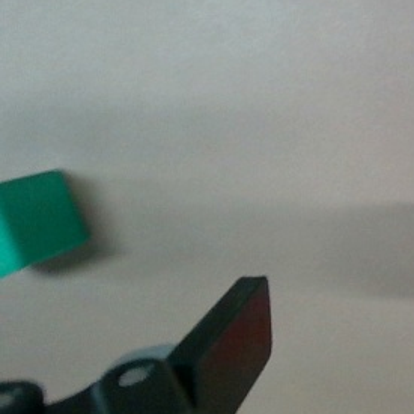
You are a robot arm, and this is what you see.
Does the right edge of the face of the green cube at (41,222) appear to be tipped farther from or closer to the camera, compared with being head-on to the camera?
farther
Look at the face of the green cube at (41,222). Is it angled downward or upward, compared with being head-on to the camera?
up
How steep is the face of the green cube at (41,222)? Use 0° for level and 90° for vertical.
86°
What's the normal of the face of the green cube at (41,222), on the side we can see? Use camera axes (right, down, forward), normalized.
[0.75, -0.30, -0.59]
